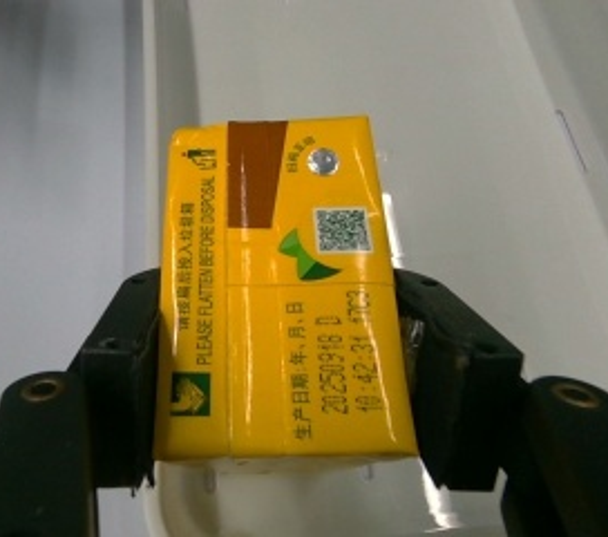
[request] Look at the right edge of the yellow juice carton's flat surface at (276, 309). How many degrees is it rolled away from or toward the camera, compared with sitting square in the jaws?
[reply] toward by 3°
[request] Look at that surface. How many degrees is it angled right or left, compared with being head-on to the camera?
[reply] right by 3°
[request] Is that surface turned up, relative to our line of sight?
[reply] yes
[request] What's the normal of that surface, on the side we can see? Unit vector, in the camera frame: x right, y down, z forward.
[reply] x=0.10, y=-0.35, z=-0.93
